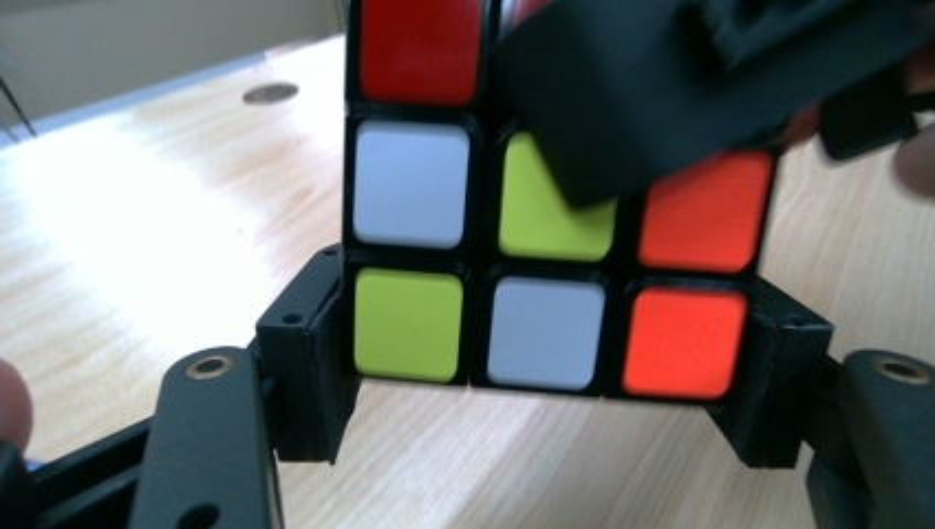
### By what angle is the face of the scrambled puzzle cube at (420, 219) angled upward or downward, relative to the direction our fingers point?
4° up

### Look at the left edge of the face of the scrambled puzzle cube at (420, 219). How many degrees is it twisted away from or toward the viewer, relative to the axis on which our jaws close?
4° away

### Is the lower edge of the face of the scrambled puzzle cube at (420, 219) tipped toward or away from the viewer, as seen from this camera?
away

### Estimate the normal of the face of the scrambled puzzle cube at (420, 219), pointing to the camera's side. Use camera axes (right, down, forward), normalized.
x=-0.06, y=0.26, z=-0.96

